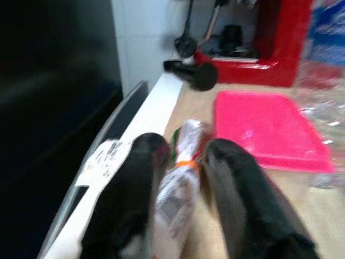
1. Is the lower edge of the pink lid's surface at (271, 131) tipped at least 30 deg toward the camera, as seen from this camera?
Yes.
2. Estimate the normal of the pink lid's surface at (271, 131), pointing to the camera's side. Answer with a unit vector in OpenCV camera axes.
x=-0.08, y=-0.79, z=-0.60
